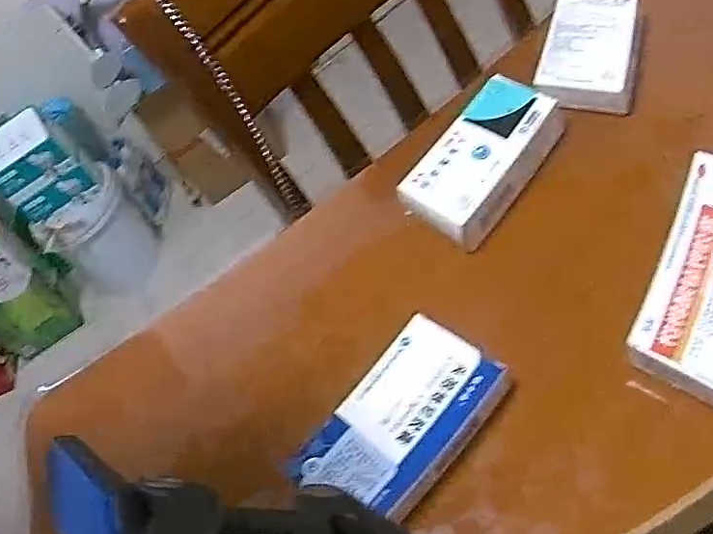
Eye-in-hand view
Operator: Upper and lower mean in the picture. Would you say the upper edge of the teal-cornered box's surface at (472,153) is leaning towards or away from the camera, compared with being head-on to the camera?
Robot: Away
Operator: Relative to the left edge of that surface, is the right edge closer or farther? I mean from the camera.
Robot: Closer
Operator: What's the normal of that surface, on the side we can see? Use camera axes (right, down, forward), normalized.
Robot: [-0.34, -0.58, -0.74]
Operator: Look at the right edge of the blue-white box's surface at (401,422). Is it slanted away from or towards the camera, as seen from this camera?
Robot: Towards
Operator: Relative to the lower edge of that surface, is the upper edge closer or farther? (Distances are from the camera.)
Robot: Farther
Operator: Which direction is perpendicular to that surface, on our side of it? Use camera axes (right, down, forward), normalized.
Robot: [-0.36, -0.62, -0.70]
